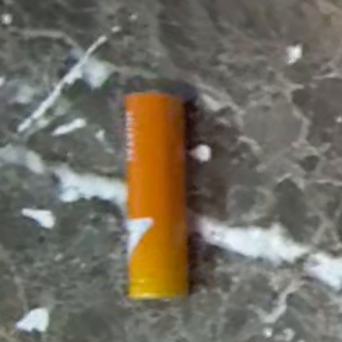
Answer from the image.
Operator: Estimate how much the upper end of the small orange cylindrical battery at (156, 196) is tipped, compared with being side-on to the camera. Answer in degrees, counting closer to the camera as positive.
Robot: -7
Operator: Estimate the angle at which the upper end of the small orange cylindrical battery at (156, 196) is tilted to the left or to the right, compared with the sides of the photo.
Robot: To the left by 1 degree
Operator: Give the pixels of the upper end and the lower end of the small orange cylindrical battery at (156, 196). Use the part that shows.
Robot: (154, 92) and (158, 299)
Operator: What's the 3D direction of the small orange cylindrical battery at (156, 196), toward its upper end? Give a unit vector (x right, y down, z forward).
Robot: x=0.00, y=-0.99, z=0.14
